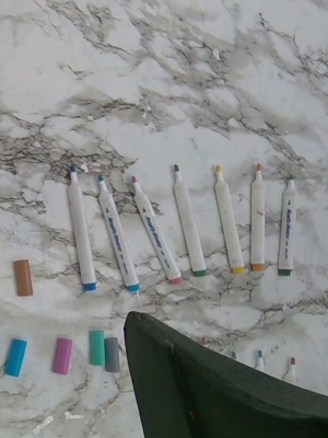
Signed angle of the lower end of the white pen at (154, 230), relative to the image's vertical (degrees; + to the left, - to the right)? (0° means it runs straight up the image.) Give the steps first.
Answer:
Ends: lower (176, 284); upper (131, 177)
Result: -23
